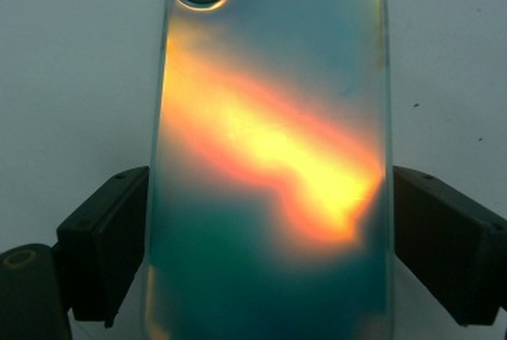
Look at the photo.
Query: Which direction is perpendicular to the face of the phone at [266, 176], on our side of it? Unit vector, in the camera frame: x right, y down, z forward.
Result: [0.01, -0.17, -0.99]
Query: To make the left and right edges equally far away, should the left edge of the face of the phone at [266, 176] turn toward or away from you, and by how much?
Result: turn it 3 degrees away from me
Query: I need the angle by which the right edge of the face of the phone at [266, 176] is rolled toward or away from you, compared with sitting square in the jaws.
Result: 3 degrees toward me
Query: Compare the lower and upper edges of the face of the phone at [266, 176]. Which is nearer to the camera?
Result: the lower edge
